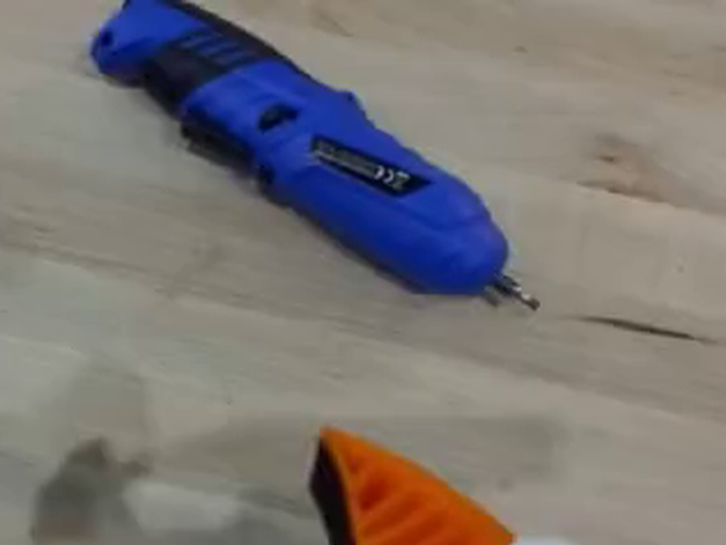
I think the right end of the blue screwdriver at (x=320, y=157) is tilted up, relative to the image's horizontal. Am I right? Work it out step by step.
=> Ends: right (x=533, y=310); left (x=112, y=9)
Result: No
